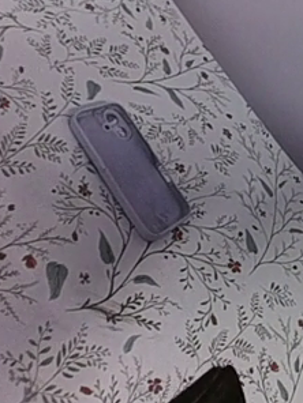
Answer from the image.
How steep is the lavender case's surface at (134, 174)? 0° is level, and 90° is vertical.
0°
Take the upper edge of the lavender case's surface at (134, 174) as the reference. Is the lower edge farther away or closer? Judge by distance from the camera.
Closer
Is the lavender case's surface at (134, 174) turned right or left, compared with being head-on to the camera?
Right
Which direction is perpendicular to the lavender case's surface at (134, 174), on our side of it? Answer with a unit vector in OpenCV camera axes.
[0.51, -0.51, -0.69]
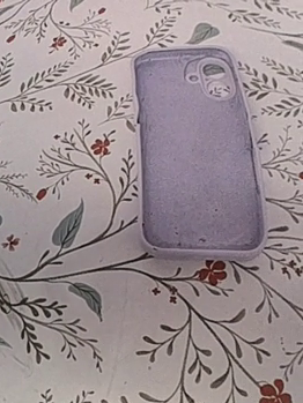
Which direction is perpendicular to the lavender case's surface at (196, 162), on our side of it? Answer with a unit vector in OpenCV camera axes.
[-0.06, -0.44, -0.90]
